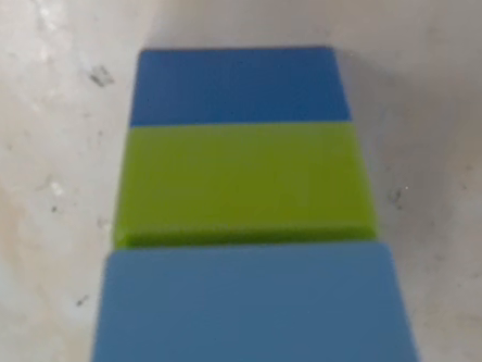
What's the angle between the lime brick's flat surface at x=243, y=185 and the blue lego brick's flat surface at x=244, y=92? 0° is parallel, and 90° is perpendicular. 8°
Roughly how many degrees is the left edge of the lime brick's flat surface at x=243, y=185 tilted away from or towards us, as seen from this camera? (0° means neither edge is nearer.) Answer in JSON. {"direction": "none", "degrees": 0}
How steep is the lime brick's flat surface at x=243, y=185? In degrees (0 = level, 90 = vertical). 86°
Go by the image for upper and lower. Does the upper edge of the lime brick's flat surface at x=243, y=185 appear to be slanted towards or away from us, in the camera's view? away
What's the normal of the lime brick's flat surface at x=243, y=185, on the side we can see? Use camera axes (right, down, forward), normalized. x=0.00, y=-0.70, z=-0.71
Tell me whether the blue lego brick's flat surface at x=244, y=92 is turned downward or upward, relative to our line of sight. up
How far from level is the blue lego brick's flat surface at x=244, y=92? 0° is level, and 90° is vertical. 87°
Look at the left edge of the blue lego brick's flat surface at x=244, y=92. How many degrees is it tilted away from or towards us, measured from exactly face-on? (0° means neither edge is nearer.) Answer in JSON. {"direction": "none", "degrees": 0}
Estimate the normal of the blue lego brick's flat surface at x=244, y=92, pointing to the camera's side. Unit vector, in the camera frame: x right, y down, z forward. x=-0.01, y=-0.79, z=-0.61
